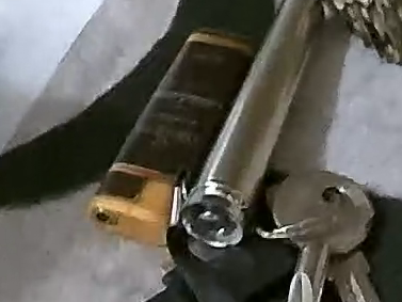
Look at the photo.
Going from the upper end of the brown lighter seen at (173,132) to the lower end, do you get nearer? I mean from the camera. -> yes
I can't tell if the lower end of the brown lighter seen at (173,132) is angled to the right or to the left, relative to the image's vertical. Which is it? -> to the left
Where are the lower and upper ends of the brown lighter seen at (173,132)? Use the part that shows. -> (114,233) and (234,33)
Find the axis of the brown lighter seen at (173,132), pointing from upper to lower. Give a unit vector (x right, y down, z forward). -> x=-0.37, y=0.68, z=-0.63
